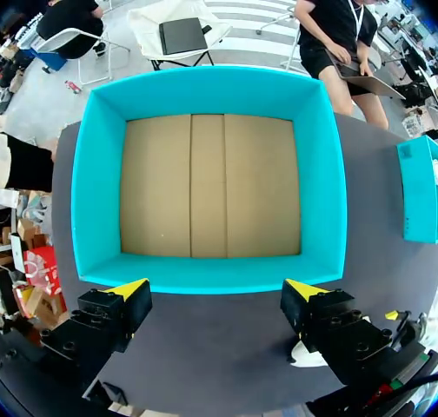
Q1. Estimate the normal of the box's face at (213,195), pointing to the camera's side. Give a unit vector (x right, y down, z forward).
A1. (0.02, -0.02, -1.00)

